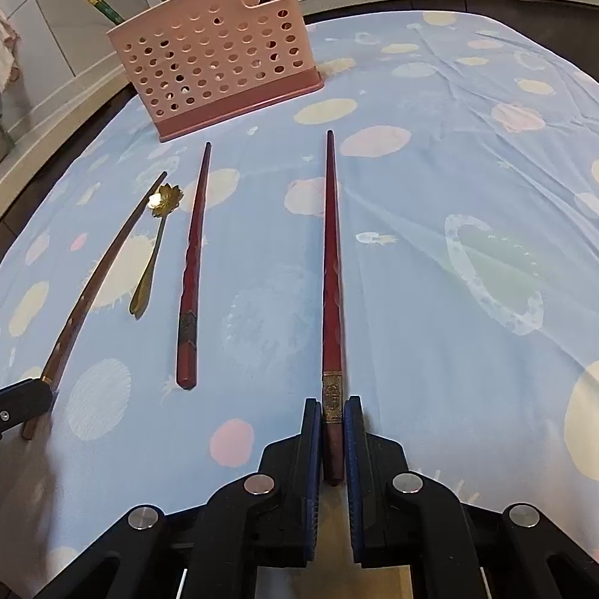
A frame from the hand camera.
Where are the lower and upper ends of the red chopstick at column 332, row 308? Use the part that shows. column 334, row 485 and column 330, row 131
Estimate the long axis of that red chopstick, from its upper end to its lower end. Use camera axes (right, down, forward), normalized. (-0.04, 0.77, -0.64)
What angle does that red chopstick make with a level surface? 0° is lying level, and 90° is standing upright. 2°.
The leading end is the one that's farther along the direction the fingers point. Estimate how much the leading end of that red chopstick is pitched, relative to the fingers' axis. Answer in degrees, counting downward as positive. -38
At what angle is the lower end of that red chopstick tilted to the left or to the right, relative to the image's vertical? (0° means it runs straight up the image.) 1° to the right.
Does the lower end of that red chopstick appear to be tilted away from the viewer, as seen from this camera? No.
